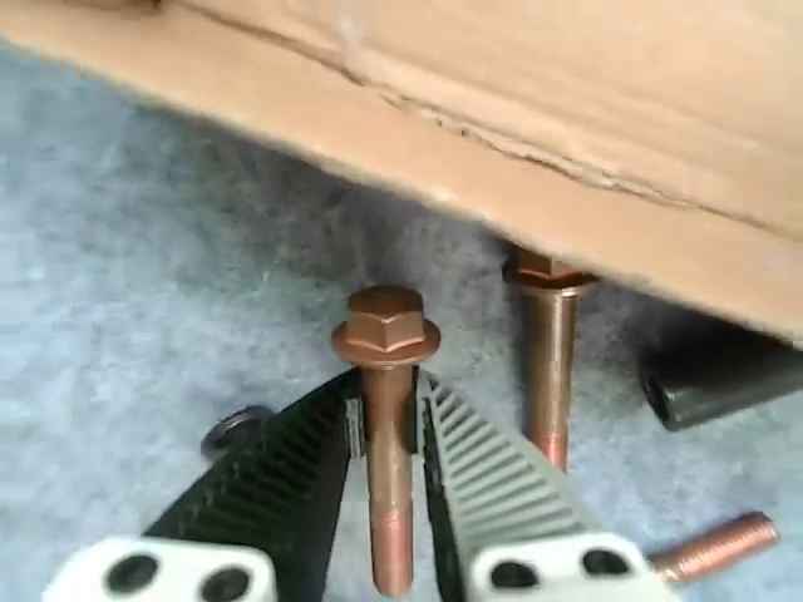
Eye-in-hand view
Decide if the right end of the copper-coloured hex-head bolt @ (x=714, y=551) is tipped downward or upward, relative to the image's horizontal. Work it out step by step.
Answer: Ends: right (x=773, y=523); left (x=657, y=576)
Result: Up.
